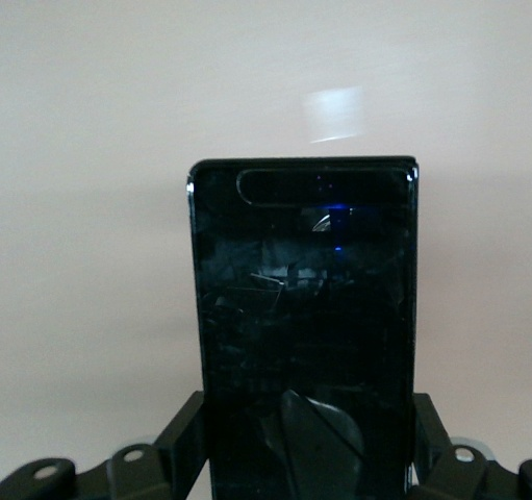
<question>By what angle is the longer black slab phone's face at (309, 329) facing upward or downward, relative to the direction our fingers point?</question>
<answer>5 degrees downward</answer>
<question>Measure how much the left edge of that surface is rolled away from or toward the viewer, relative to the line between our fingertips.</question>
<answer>4 degrees away from the viewer</answer>
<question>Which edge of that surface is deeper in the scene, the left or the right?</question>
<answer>the left edge</answer>
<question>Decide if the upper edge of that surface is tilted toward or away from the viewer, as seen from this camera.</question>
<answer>toward the viewer</answer>
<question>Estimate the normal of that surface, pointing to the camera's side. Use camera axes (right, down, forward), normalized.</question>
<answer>[-0.24, 0.16, -0.96]</answer>
